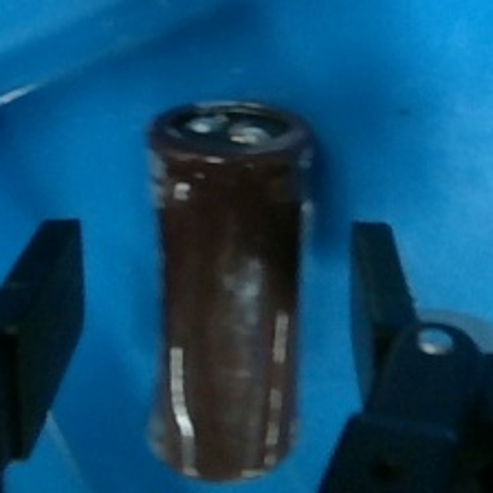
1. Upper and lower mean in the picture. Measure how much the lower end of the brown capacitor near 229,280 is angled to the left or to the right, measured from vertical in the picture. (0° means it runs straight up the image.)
to the left by 1°
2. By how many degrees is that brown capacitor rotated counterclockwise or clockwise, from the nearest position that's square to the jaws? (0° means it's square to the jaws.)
clockwise by 2°
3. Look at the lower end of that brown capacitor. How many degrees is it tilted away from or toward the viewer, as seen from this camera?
away from the viewer by 31°
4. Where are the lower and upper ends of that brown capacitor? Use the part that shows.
225,482 and 232,102
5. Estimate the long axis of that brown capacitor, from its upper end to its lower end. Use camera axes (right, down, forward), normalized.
x=-0.02, y=0.88, z=0.47
